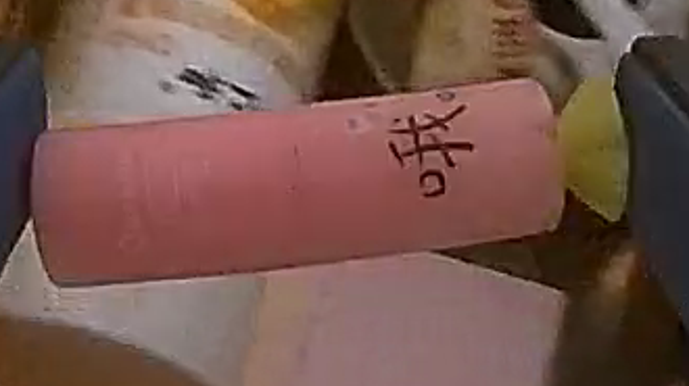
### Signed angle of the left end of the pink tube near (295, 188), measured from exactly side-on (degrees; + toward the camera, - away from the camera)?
6

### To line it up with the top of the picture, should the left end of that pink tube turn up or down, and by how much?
Turn it up by 8°

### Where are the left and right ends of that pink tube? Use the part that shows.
(32, 221) and (557, 144)

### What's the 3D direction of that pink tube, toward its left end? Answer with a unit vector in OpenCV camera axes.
(-0.98, 0.15, -0.13)

